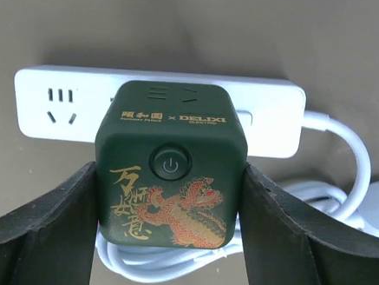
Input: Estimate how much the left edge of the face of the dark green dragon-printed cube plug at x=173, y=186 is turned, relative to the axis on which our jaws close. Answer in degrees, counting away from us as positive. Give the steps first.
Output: Normal (right, down, forward): [0.04, 0.36, -0.93]
Line between the fingertips: [1.00, 0.01, 0.04]
Result: 0
